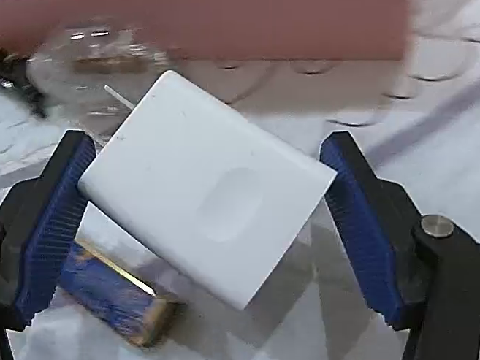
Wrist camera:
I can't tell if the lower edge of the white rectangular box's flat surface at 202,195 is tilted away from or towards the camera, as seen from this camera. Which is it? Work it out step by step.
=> Normal (right, down, forward): (-0.06, -0.20, -0.98)
Result: Towards
